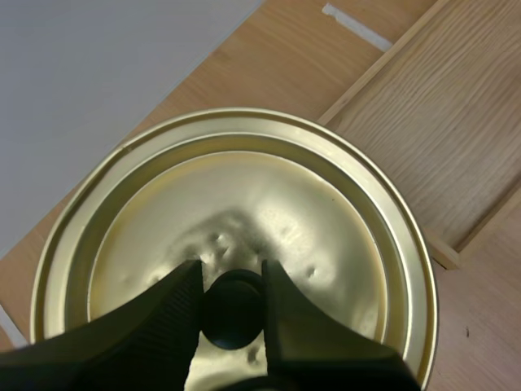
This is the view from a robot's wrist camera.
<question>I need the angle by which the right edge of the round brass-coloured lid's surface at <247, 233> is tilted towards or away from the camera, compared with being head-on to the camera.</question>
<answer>towards the camera by 6°</answer>
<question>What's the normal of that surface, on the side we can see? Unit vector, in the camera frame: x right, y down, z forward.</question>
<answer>[-0.06, -0.07, -1.00]</answer>
